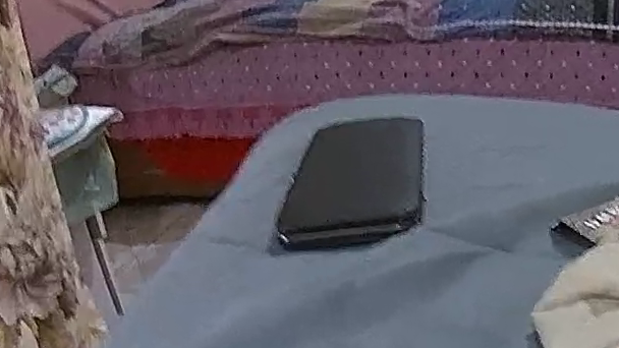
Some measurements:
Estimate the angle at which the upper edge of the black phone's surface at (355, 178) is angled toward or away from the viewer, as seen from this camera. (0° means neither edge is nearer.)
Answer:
65 deg away from the viewer.
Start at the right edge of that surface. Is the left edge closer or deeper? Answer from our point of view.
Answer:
Deeper.
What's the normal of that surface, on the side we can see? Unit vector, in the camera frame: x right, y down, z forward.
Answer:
x=-0.17, y=-0.90, z=-0.40
